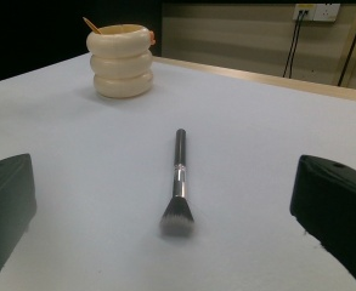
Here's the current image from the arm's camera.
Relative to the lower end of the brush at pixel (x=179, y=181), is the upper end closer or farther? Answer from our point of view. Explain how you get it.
Ends: upper (x=180, y=129); lower (x=177, y=235)
Axis, lower to upper (right, down, forward): x=0.02, y=-0.50, z=0.86
Result: Farther
